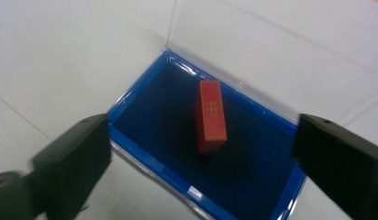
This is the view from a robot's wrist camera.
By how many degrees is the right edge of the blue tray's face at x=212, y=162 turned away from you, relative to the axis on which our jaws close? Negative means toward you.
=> 1
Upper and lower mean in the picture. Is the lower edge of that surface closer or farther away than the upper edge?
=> Closer.
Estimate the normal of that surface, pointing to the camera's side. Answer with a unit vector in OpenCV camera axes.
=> x=0.06, y=-0.39, z=-0.92
